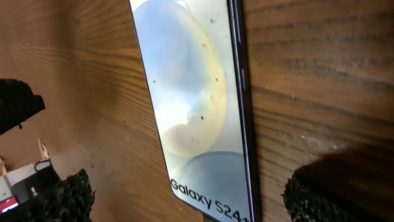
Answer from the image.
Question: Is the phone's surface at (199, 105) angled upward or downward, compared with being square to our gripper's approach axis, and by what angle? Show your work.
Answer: Normal (right, down, forward): (-0.63, 0.32, -0.71)
Fingers: (0.00, -0.42, 0.91)
Result: up by 1 degree

